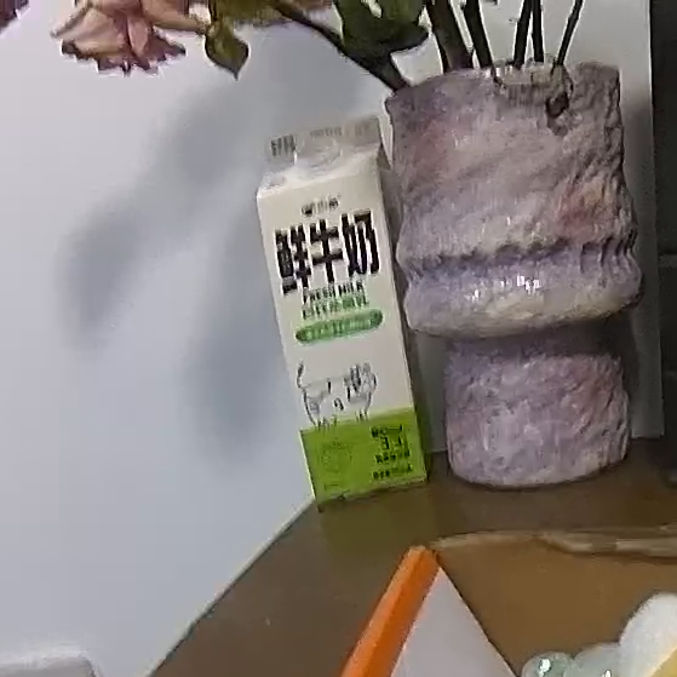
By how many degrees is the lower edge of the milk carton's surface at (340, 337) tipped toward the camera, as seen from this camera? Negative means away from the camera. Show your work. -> Normal (right, down, forward): [-0.18, 0.15, -0.97]
Result: -9
